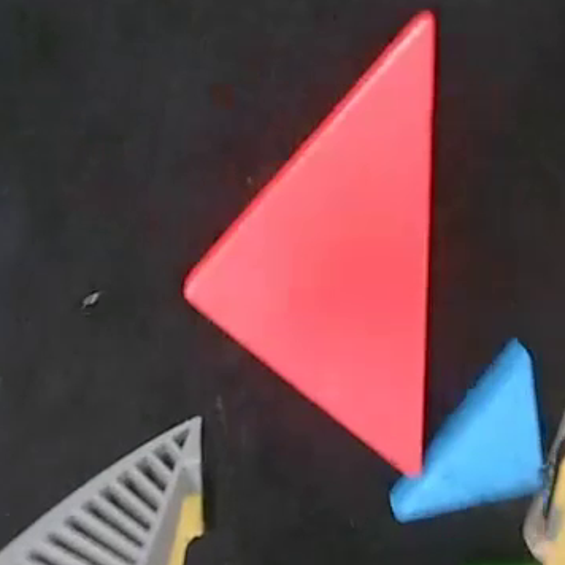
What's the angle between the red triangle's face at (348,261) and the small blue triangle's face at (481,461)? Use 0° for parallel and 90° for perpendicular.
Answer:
3°
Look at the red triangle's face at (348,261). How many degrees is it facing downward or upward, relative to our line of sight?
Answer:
down by 18°
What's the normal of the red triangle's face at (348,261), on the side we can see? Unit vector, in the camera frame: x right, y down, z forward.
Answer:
(0.06, 0.33, -0.94)
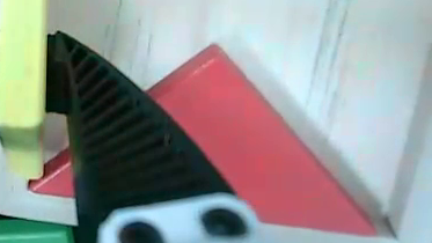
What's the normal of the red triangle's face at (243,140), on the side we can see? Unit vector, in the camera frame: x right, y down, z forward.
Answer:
(0.11, 0.48, -0.87)
